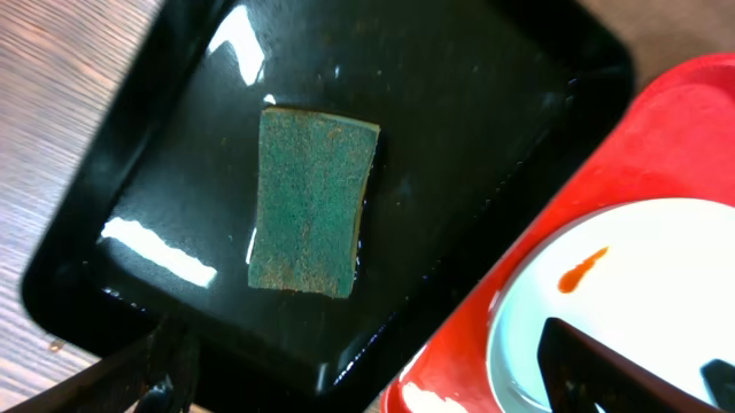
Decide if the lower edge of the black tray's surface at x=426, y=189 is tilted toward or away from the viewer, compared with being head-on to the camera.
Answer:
away
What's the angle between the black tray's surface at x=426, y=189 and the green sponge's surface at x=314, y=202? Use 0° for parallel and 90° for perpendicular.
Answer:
2 degrees
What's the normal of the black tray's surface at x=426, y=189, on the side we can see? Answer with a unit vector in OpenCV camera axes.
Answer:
[0.04, 0.29, -0.96]
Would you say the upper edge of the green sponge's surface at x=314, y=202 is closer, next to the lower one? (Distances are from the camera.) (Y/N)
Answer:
Y
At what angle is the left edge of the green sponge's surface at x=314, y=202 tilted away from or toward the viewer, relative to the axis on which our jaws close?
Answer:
toward by 2 degrees
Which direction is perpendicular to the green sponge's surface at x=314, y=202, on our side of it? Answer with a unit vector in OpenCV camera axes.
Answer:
[0.02, 0.31, -0.95]
